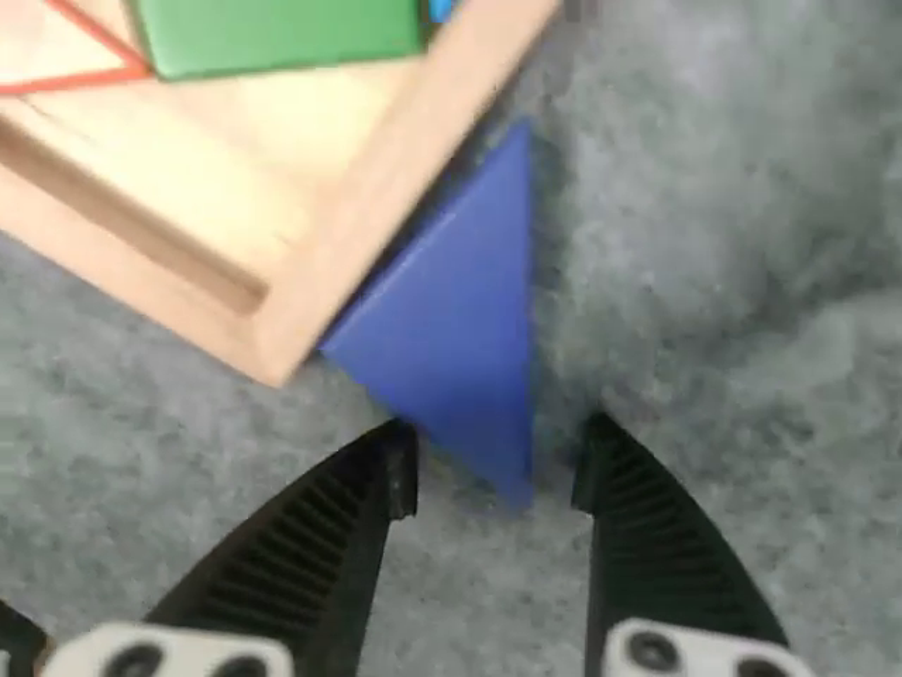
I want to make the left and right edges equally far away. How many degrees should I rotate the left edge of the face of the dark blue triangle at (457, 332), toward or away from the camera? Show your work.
Normal (right, down, forward): x=-0.03, y=0.45, z=-0.89
Result: turn it toward the camera by 2 degrees
